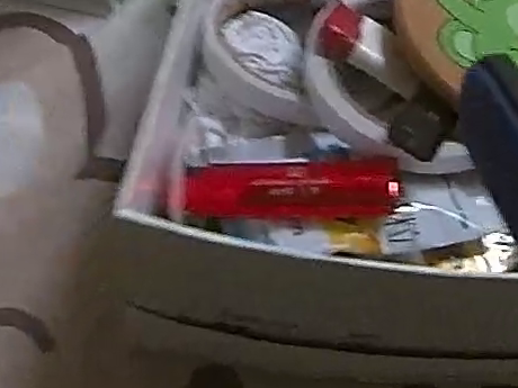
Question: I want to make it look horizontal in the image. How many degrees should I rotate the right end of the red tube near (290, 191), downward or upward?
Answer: Turn it down by 1 deg

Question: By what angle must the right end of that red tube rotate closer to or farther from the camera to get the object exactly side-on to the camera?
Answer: Turn it farther from the camera by 10 deg

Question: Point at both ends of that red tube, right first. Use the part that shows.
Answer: (401, 186) and (179, 191)

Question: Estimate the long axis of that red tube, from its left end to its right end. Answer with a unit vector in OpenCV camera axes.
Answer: x=0.98, y=0.00, z=-0.21

